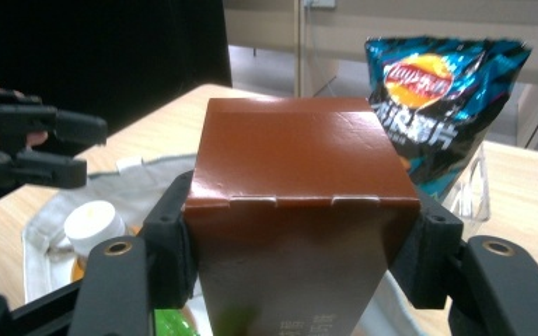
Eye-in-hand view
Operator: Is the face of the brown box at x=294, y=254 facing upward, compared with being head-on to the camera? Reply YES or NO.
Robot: NO
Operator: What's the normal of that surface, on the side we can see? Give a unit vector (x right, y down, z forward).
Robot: (0.07, 0.61, -0.79)
